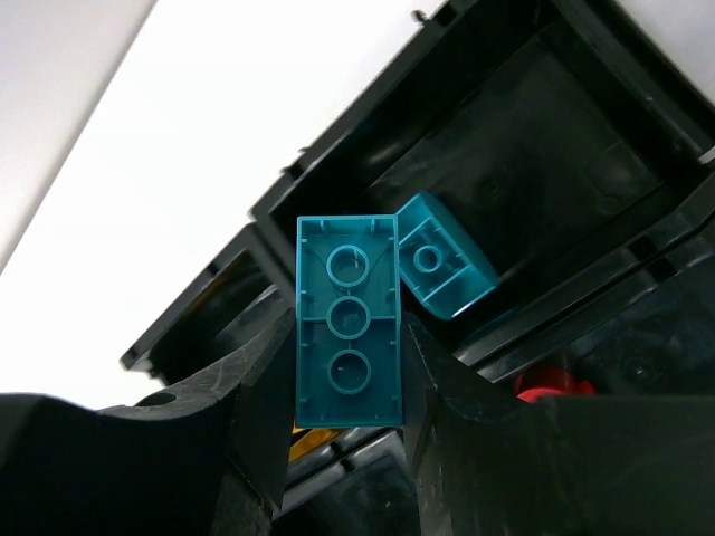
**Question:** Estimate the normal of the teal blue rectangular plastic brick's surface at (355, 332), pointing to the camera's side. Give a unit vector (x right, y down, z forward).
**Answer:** (-0.01, -0.27, -0.96)

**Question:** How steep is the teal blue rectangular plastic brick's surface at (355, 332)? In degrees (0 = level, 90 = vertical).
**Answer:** 34 deg

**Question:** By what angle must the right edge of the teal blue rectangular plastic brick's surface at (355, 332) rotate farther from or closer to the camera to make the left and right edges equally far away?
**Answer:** turn it 1 deg farther from the camera

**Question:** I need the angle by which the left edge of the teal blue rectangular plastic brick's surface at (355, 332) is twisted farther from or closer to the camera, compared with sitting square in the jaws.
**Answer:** 1 deg closer

